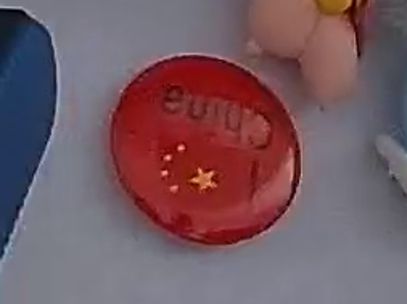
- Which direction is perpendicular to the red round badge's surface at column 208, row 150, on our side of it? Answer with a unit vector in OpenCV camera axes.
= [0.33, -0.25, -0.91]
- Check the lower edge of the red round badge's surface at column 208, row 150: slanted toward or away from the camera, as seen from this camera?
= Toward.
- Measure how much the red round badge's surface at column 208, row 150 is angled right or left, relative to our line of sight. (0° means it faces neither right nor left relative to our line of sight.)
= Right by 20 degrees.
